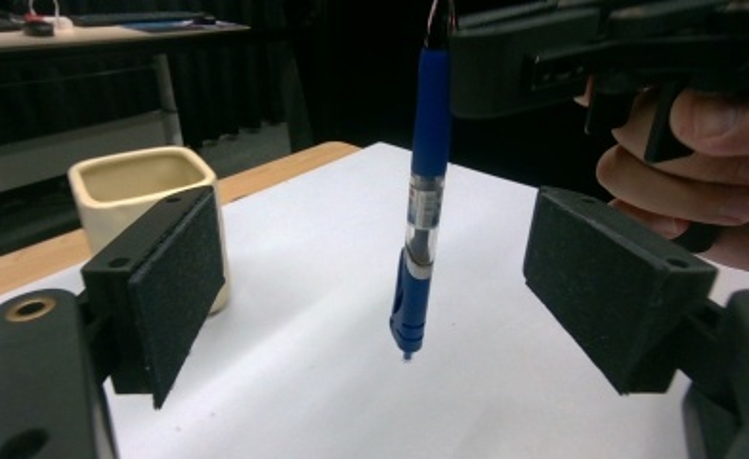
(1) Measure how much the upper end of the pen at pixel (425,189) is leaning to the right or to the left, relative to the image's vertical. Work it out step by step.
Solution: Ends: upper (445,0); lower (406,360)
Result: right by 6°
